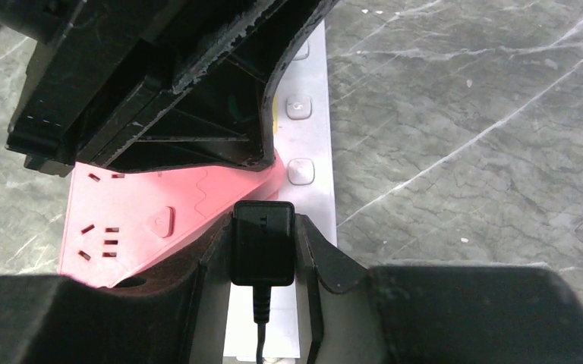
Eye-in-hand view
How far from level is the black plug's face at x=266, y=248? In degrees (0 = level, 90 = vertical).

9°

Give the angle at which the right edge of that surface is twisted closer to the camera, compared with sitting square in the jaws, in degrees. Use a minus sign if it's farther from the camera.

-2

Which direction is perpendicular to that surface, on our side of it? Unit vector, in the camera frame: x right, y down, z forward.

(0.06, -0.23, -0.97)

